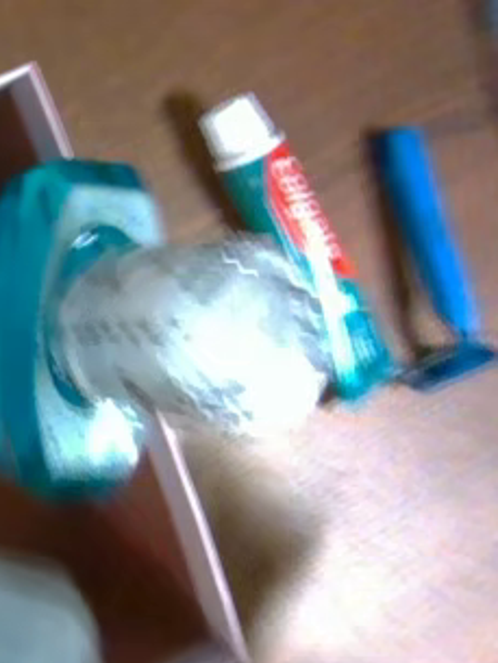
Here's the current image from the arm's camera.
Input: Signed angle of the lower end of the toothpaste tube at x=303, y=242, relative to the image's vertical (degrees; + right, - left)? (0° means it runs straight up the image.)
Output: 30
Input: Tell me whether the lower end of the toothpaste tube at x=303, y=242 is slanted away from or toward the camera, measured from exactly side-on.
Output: Away from the camera.
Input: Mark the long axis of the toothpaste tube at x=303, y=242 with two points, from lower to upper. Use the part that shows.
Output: x=389, y=389 and x=222, y=103
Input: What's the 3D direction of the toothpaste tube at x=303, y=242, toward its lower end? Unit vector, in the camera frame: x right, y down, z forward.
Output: x=0.43, y=0.79, z=0.44
